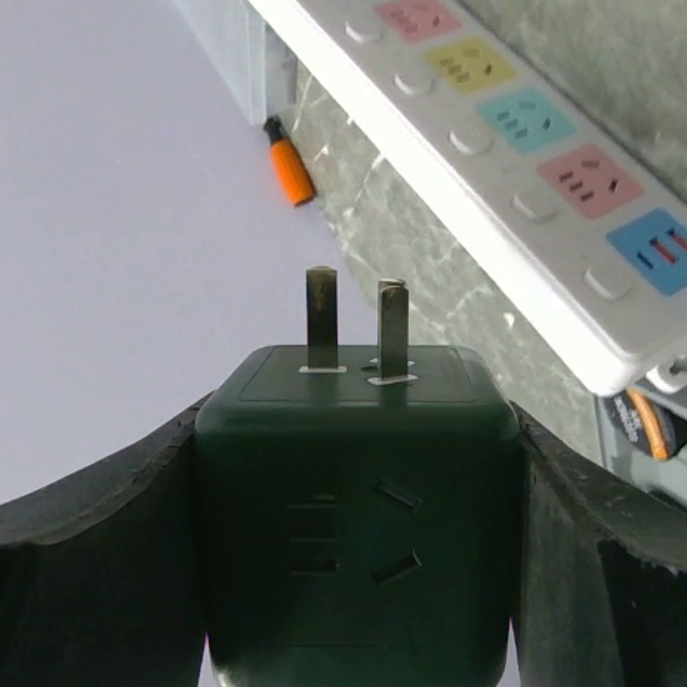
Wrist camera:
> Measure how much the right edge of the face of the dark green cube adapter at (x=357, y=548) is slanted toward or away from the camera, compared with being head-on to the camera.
3 degrees toward the camera
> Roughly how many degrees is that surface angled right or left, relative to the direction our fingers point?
1 degree right
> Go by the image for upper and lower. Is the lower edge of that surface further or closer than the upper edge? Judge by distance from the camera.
further
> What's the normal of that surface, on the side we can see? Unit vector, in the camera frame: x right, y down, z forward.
(-0.07, 0.20, -0.98)
